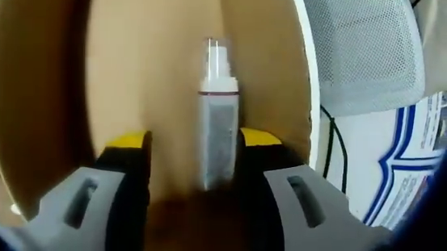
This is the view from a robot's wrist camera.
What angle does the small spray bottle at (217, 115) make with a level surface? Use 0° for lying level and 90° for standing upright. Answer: 3°.
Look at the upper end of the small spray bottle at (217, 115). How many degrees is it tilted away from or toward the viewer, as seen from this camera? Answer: Toward by 7°.
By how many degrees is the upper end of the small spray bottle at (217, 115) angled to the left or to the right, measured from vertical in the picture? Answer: Right by 1°.
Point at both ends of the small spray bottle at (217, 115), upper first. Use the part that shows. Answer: (216, 38) and (215, 190)
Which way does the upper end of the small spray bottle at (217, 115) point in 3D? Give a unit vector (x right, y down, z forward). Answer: (0.00, -0.99, -0.15)
